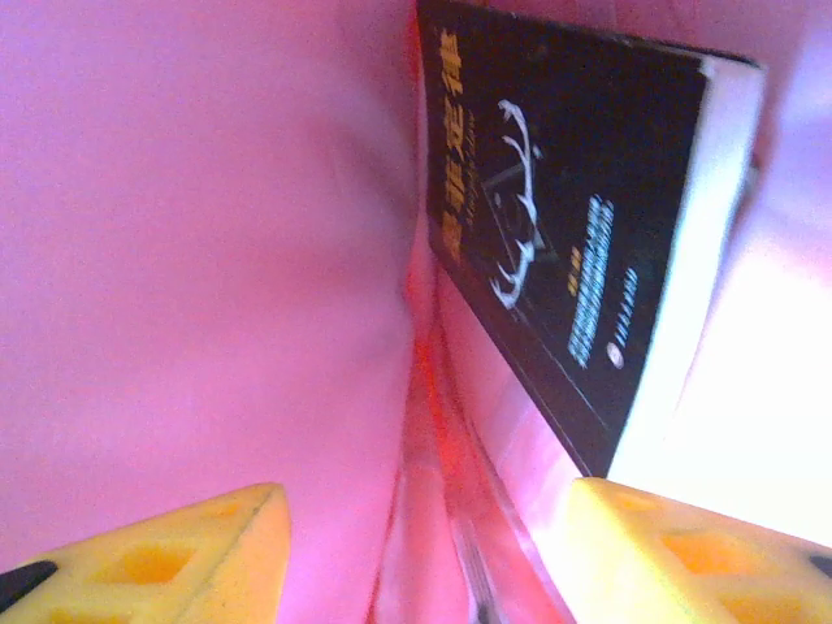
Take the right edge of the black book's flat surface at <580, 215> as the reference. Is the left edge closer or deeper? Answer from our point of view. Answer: Deeper
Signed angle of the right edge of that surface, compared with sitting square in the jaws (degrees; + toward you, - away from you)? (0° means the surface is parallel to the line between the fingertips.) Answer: 69
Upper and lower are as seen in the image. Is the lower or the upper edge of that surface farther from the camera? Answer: The lower edge
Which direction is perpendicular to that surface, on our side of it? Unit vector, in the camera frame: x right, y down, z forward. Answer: [-0.93, 0.26, -0.26]
